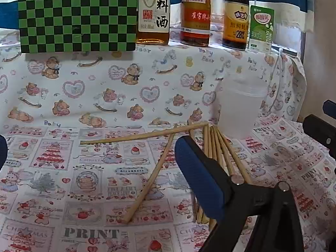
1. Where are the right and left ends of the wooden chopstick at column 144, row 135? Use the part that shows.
column 207, row 123 and column 79, row 143
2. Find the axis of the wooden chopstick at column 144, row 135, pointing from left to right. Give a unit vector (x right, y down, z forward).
(0.90, -0.14, 0.42)
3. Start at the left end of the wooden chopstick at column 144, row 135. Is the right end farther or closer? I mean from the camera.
farther
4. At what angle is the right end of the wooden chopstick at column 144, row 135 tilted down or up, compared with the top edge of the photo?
up by 9°
